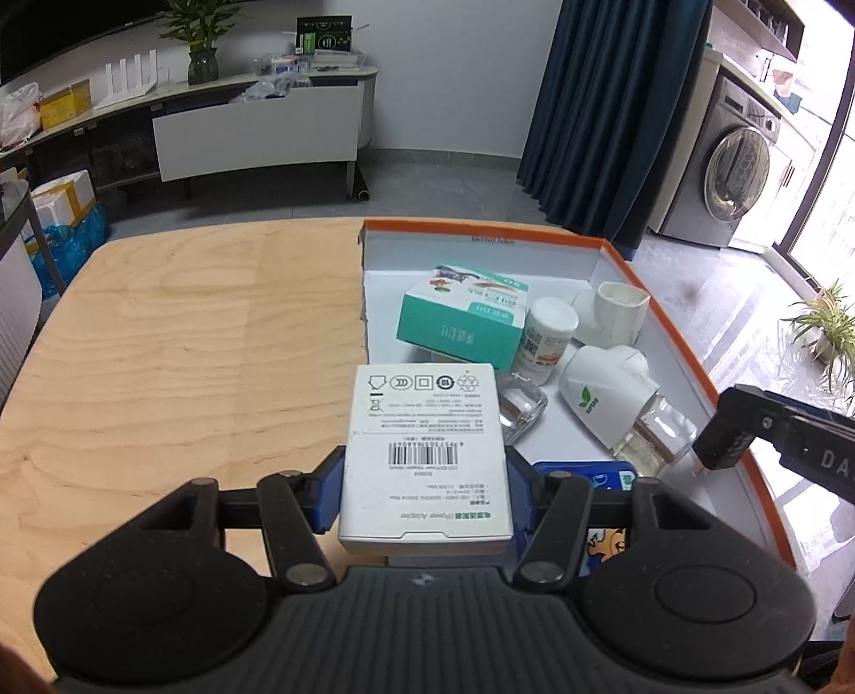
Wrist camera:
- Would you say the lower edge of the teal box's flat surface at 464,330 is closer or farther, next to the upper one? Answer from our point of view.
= farther
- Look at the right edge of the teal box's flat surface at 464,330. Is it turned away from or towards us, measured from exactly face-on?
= towards us
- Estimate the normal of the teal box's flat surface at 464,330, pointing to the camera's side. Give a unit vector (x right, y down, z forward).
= (-0.23, 0.31, -0.92)
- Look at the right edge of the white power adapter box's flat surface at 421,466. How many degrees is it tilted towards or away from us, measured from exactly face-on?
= 0 degrees
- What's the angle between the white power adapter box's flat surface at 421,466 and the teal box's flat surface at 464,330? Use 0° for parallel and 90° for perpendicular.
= 66 degrees
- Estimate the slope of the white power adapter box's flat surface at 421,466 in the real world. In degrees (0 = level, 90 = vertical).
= 6 degrees
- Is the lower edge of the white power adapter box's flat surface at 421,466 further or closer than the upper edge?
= closer
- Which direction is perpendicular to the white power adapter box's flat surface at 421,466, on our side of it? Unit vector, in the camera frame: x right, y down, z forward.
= (0.02, -0.72, -0.69)
